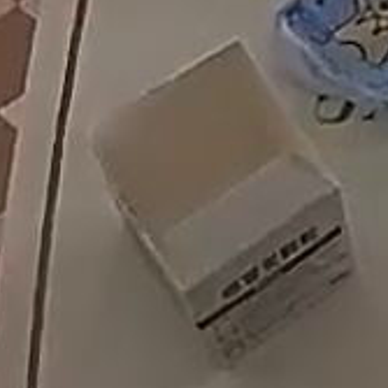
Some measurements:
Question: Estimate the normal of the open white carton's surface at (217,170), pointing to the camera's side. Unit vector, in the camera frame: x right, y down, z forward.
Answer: [-0.14, -0.38, -0.92]

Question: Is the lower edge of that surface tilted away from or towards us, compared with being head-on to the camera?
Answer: Towards

